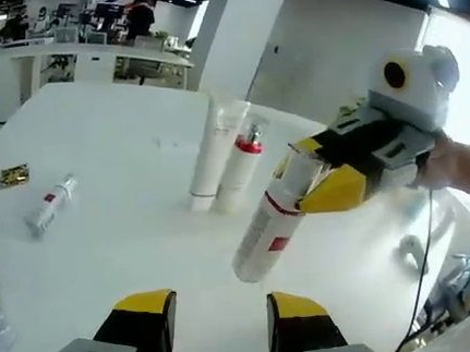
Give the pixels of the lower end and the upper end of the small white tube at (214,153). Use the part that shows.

(197,211) and (232,97)

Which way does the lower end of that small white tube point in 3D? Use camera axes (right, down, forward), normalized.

(-0.31, 0.83, 0.46)

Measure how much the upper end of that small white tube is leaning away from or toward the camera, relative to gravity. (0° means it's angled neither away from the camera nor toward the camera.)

Away from the camera by 2 degrees.

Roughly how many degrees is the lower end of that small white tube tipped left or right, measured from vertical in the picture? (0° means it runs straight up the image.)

Left by 17 degrees.

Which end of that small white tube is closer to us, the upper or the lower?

The upper end.

